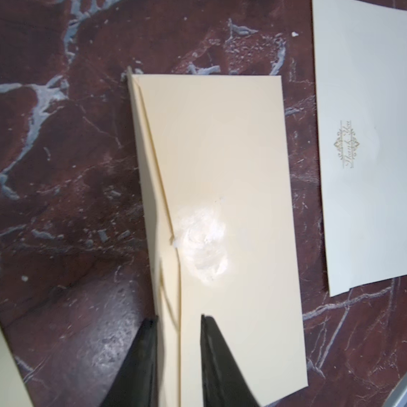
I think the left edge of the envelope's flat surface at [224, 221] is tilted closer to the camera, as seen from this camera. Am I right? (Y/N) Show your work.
Normal (right, down, forward): [0.40, 0.06, -0.91]
Result: Y

